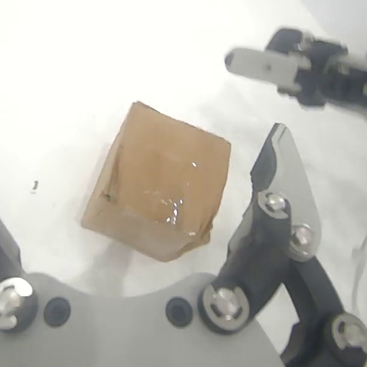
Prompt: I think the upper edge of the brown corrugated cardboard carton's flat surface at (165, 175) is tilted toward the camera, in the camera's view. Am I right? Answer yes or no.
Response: No

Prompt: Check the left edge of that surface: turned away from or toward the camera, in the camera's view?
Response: Toward

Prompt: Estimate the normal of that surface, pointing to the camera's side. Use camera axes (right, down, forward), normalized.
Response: x=0.35, y=-0.26, z=-0.90

